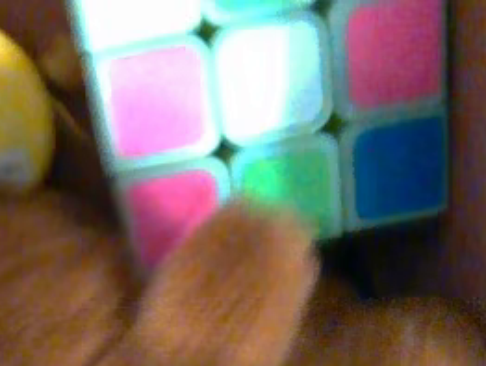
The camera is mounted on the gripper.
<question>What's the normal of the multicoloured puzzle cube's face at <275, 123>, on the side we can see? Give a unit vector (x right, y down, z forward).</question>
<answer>(0.17, 0.13, -0.98)</answer>
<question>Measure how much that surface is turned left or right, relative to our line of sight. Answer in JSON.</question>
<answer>{"direction": "right", "degrees": 12}</answer>
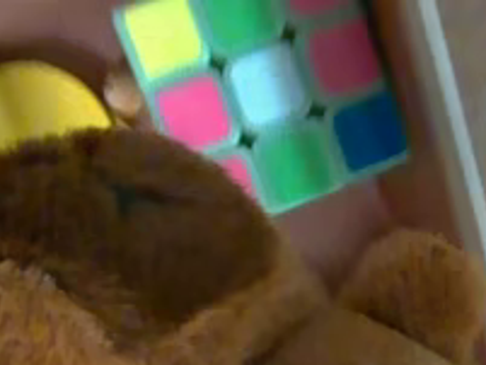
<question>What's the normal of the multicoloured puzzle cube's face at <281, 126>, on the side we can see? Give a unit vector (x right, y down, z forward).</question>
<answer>(0.00, -0.05, -1.00)</answer>
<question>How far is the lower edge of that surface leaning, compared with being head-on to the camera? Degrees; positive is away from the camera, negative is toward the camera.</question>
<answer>-7</answer>
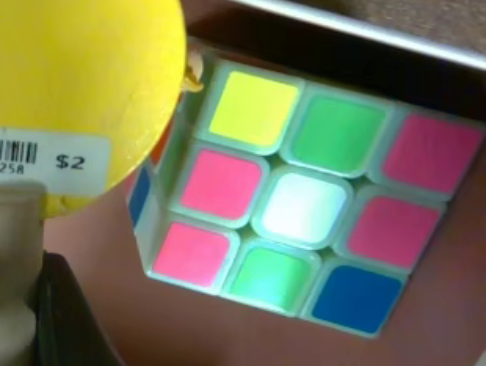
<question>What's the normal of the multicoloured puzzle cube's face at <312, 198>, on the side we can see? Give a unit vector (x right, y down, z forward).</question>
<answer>(0.25, 0.36, -0.90)</answer>
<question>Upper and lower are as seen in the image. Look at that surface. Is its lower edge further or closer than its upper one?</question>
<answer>Further</answer>
